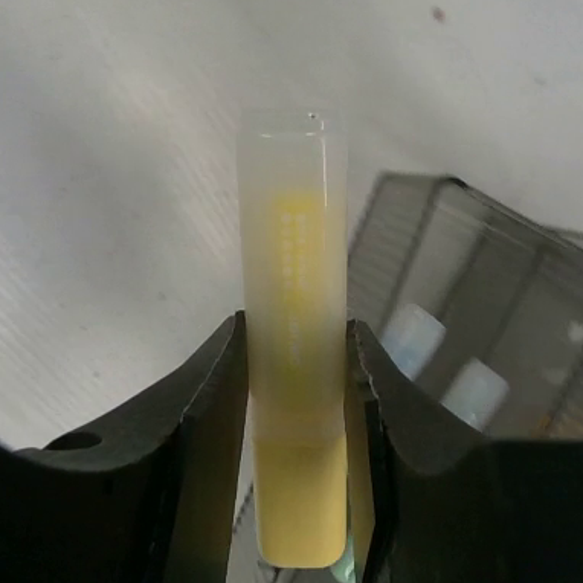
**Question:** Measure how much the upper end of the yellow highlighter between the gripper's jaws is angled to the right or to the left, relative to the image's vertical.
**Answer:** 3 degrees left

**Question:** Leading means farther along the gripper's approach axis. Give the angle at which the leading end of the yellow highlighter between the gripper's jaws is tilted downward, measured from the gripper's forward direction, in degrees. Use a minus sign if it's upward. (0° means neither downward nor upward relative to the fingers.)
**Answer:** -43

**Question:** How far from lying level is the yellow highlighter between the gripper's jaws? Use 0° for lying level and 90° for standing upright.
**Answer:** 9 degrees

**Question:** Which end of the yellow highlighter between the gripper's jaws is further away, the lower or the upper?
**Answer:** lower

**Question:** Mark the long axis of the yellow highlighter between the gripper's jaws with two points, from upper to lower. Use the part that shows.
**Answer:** x=283, y=110 and x=309, y=568

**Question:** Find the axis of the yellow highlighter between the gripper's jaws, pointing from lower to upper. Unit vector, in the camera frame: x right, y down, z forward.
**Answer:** (-0.06, -0.99, -0.11)

